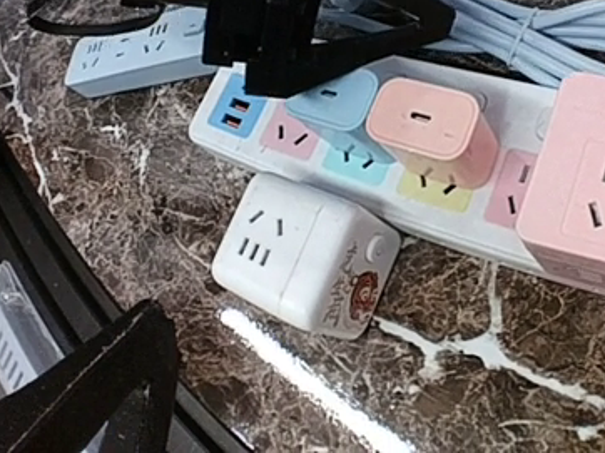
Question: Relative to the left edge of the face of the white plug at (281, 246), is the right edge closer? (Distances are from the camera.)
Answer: Yes.

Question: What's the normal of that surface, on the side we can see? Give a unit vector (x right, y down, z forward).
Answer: (-0.50, -0.26, -0.83)

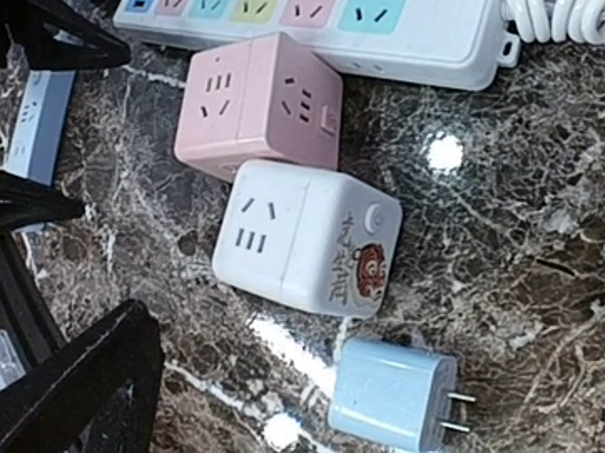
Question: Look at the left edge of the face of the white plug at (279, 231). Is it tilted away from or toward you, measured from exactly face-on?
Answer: Away from me.

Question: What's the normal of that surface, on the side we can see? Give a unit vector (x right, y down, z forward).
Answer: (-0.57, -0.22, -0.79)

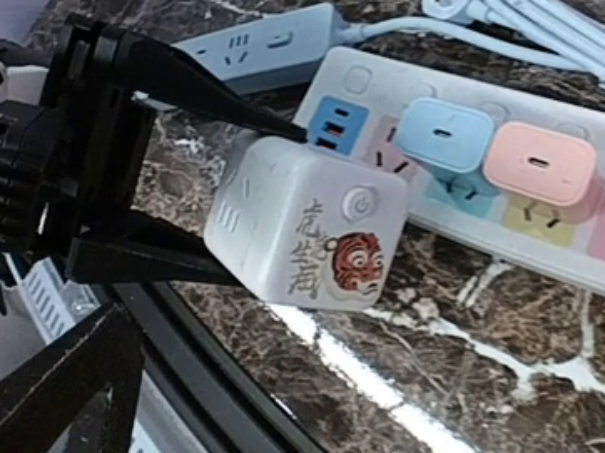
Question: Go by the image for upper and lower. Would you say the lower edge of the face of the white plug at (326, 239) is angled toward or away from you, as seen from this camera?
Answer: Away from me.

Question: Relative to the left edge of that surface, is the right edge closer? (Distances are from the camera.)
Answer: No.

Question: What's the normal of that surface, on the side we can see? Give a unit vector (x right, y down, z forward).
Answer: (0.50, 0.31, -0.81)

